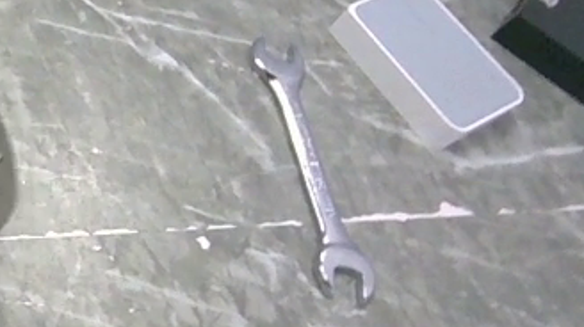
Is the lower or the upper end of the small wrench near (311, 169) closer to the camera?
Lower
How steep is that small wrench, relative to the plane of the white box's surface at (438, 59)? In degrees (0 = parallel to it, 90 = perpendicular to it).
3°
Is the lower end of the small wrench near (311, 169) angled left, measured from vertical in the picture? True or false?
False
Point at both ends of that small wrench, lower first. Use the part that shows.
(355, 308) and (269, 35)
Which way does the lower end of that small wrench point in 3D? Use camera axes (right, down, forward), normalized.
(0.25, 0.88, -0.41)
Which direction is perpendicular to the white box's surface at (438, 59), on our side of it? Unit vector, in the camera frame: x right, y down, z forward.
(0.46, -0.44, -0.77)
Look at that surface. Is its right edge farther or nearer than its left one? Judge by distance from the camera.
Farther
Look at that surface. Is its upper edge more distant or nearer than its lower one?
More distant
